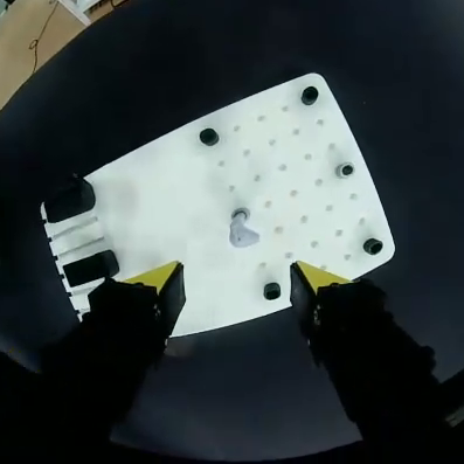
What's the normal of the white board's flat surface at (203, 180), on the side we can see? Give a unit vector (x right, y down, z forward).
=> [-0.14, 0.14, -0.98]
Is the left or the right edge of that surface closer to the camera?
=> The right edge.
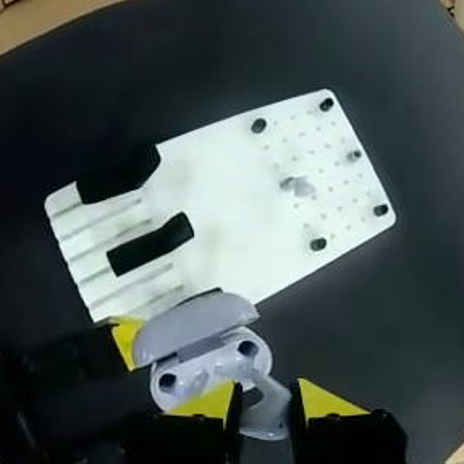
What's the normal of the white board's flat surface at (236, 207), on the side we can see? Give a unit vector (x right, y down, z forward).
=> [0.20, -0.15, -0.97]
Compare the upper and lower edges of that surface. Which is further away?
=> The upper edge.
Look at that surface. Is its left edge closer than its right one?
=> Yes.
